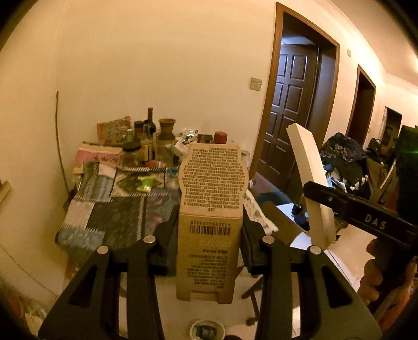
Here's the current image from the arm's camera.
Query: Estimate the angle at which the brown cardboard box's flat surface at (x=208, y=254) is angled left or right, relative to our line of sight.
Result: left by 2 deg
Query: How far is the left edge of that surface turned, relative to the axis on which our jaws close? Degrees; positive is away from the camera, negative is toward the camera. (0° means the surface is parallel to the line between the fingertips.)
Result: 2
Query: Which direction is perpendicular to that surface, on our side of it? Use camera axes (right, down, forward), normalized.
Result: x=-0.02, y=-0.16, z=-0.99
